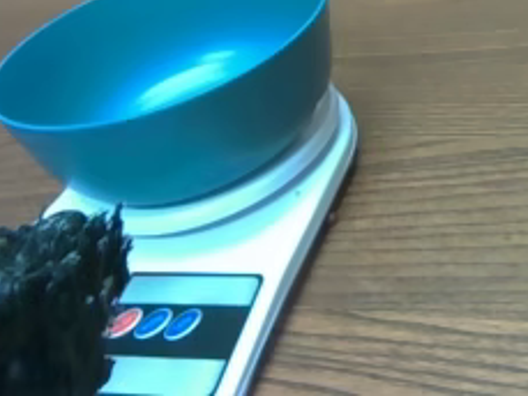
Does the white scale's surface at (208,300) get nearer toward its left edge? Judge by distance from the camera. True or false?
False

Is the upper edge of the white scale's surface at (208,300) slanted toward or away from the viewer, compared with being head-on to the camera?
Away

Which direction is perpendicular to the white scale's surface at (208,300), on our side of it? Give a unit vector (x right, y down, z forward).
x=-0.33, y=-0.67, z=-0.66

